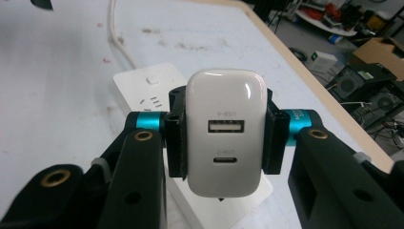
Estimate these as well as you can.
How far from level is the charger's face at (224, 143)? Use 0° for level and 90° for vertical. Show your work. Normal (right, down, forward): [0.00, 0.28, -0.96]
Up: [0.26, -0.62, -0.75]
Result: 57 degrees
